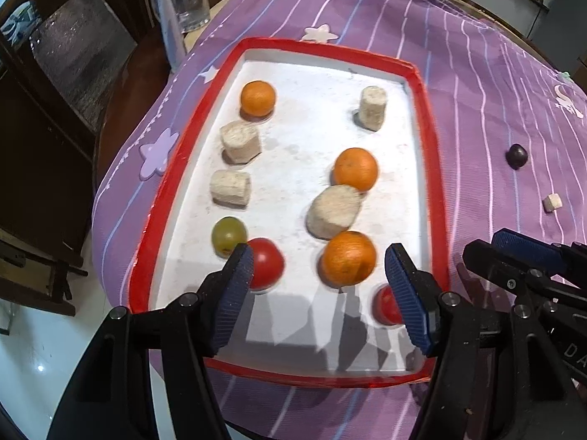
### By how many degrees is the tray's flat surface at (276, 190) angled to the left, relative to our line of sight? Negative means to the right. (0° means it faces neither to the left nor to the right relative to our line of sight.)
3

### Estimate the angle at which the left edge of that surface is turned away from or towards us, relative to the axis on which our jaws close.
towards by 5°

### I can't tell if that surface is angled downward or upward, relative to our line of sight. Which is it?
up

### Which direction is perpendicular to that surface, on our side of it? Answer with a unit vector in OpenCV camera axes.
x=0.01, y=-0.34, z=-0.94

